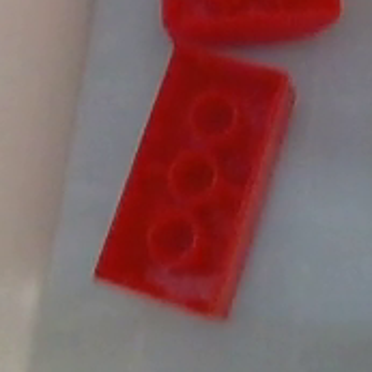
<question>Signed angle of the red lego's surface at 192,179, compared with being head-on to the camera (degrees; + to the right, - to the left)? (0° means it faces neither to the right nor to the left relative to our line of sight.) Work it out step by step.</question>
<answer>Normal (right, down, forward): x=-0.15, y=-0.18, z=-0.97
Result: -8</answer>
